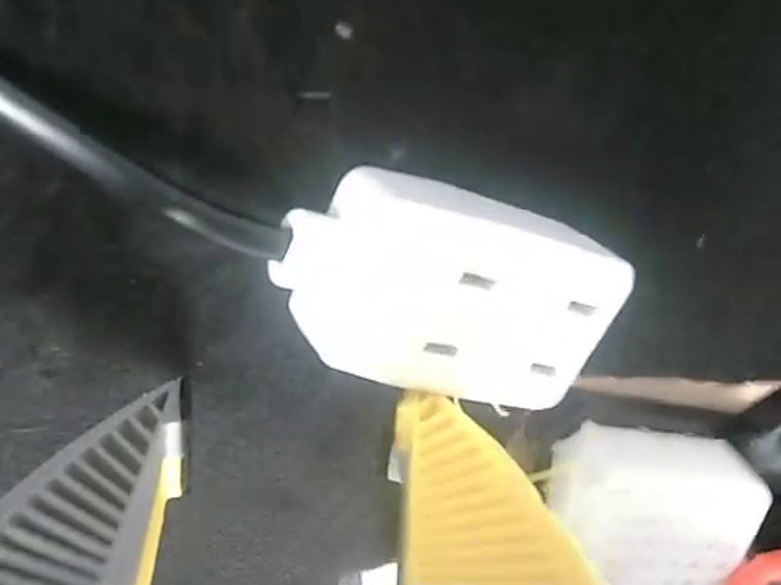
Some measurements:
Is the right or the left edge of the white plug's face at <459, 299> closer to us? left
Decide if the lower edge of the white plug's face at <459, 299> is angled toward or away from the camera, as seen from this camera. away
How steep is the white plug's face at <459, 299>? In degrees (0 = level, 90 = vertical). 10°
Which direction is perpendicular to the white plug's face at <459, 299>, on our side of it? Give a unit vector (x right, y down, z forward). [0.19, 0.52, -0.84]
